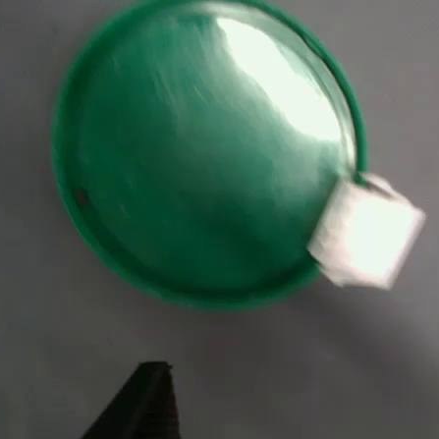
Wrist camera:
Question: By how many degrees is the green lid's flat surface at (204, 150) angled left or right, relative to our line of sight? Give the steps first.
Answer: Normal (right, down, forward): x=-0.12, y=0.18, z=-0.98
Result: 8 degrees left

